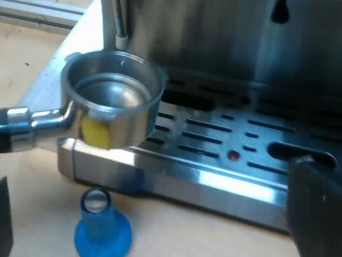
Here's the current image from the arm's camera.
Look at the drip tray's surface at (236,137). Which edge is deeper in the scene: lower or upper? the upper edge
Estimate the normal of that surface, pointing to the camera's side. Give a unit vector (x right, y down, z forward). [0.01, -0.62, -0.78]
